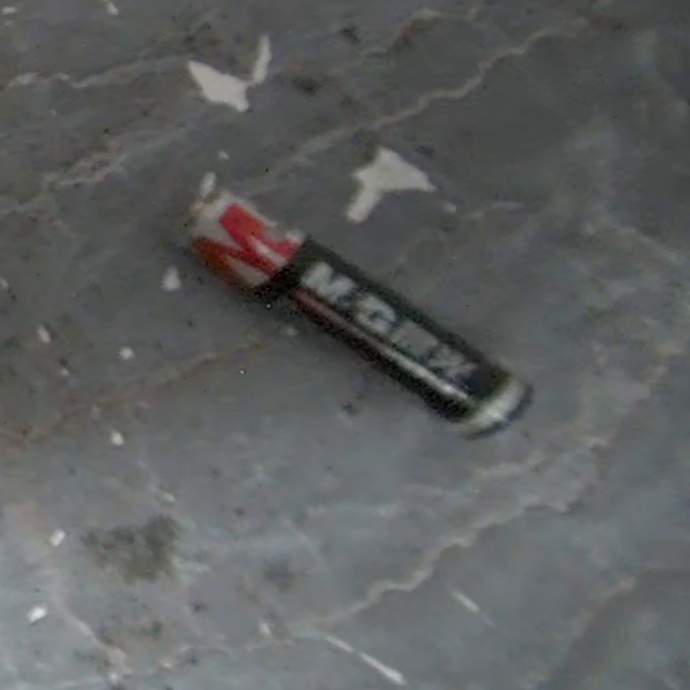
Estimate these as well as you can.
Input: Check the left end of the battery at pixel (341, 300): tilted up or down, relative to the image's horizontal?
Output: Up
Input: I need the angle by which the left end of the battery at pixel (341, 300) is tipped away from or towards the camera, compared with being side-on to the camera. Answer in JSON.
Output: {"direction": "towards", "degrees": 18}
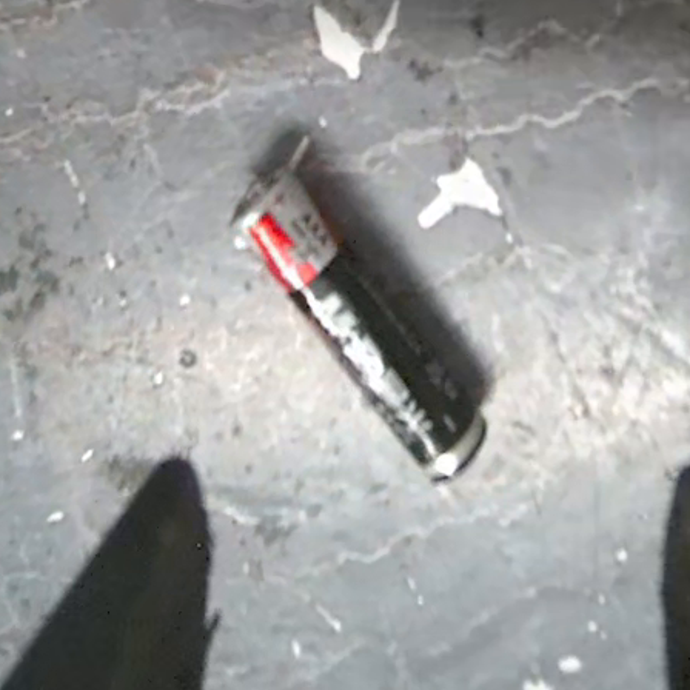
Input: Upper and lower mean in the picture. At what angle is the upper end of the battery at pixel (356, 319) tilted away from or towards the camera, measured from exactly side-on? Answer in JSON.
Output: {"direction": "towards", "degrees": 20}
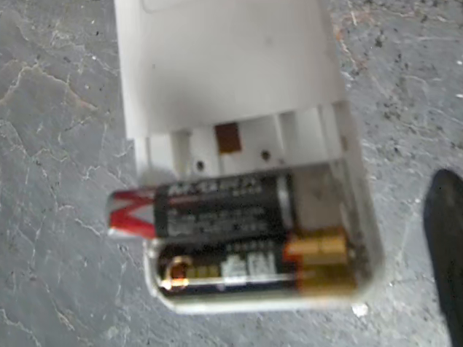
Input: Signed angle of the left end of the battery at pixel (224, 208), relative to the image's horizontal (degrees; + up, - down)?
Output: -5
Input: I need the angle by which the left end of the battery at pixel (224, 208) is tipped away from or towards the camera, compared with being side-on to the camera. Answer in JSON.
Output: {"direction": "away", "degrees": 18}
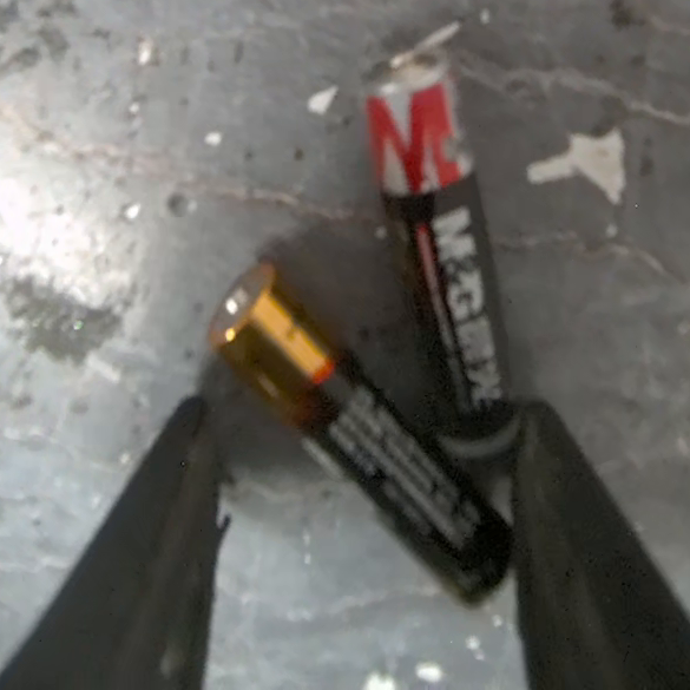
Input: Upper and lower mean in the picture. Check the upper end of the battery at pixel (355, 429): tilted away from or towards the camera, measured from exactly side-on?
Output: Towards
